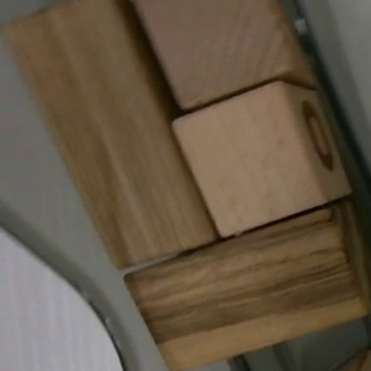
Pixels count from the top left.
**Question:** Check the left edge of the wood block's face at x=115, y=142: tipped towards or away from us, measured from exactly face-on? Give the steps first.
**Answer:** Normal (right, down, forward): x=-0.49, y=-0.01, z=-0.87
Result: Away from us.

